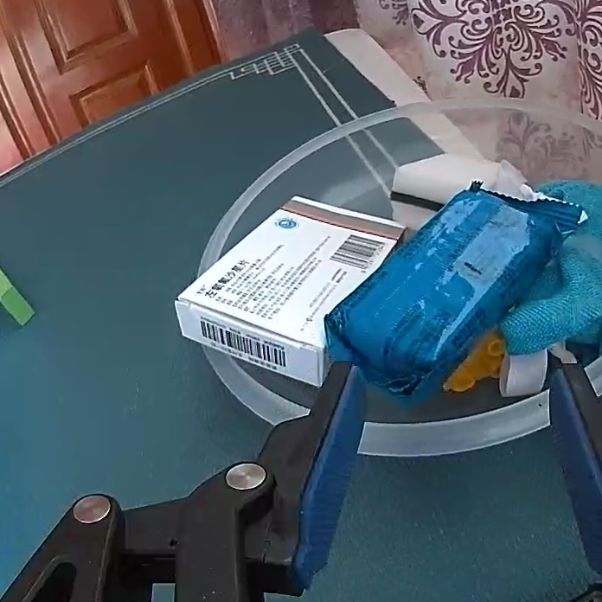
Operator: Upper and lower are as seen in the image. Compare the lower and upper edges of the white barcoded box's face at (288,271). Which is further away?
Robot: the upper edge
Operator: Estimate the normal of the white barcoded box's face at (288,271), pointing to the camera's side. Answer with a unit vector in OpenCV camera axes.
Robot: (0.01, -0.80, -0.60)
